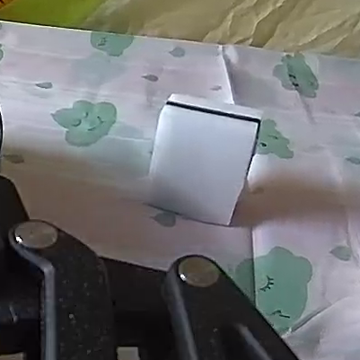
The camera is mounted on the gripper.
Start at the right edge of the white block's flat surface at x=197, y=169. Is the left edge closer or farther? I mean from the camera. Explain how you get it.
Normal (right, down, forward): x=-0.24, y=0.45, z=-0.86
Result: farther
